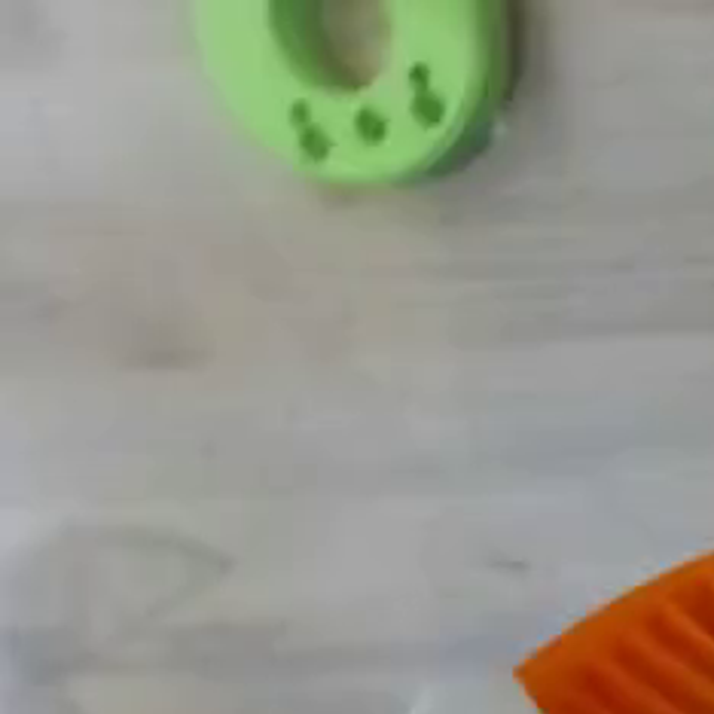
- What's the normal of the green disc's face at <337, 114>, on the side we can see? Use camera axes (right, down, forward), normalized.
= (-0.57, 0.19, -0.80)
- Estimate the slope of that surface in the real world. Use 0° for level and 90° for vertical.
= 1 degree
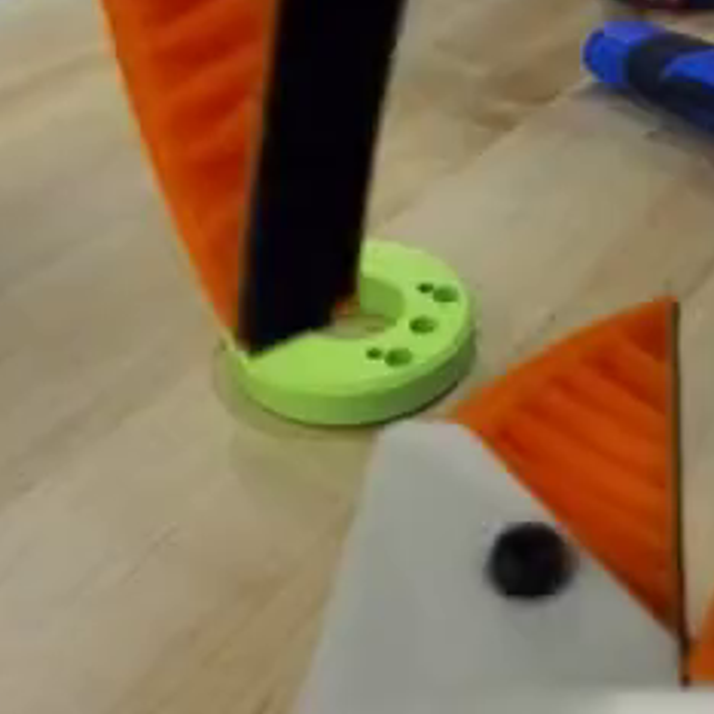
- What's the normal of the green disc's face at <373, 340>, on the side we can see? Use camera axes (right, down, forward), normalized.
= (-0.10, -0.74, -0.66)
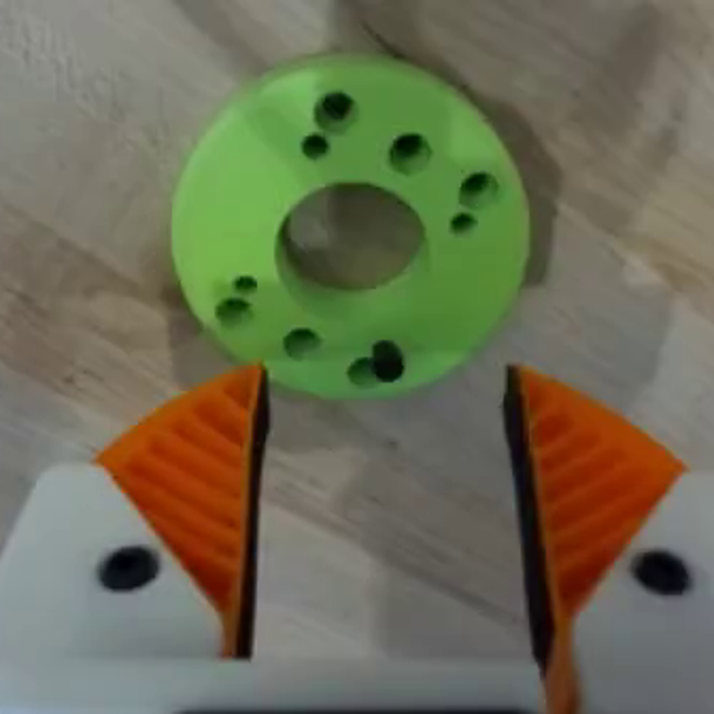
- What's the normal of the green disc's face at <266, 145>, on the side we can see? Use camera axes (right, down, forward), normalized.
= (0.03, 0.51, -0.86)
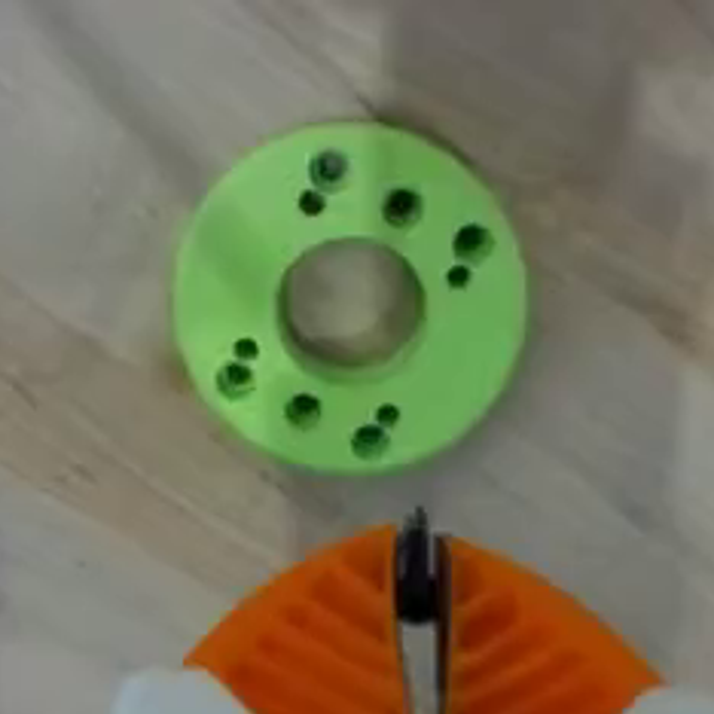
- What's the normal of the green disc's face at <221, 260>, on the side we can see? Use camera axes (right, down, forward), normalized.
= (0.02, 0.29, -0.96)
